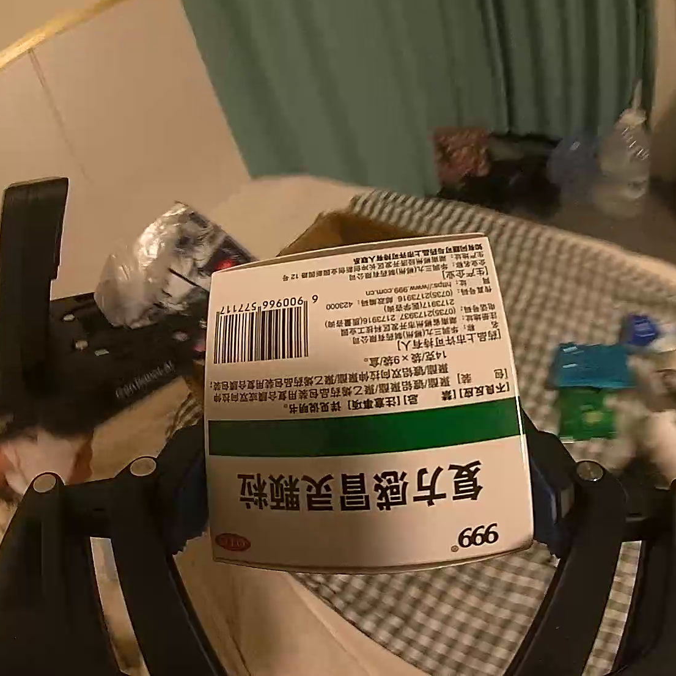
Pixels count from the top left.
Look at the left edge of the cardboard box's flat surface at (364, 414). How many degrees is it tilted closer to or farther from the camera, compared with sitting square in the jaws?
6 deg farther.
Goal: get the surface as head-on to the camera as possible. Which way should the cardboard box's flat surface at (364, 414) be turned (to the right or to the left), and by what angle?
Turn it 7 deg right.
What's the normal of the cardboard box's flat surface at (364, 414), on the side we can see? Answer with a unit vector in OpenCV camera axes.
[-0.18, -0.31, -0.93]
